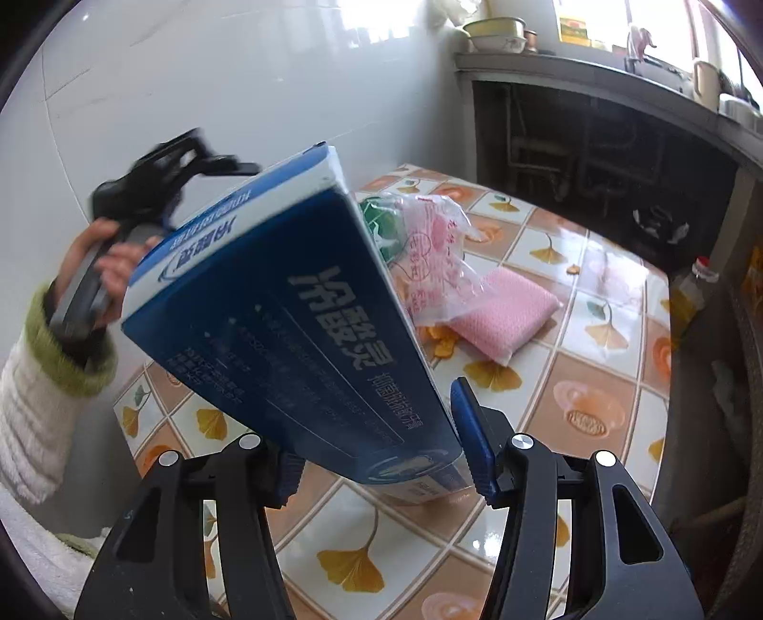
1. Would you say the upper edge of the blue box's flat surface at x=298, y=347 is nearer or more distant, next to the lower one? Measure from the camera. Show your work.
Normal (right, down, forward): x=0.19, y=0.65, z=-0.74
Result: nearer
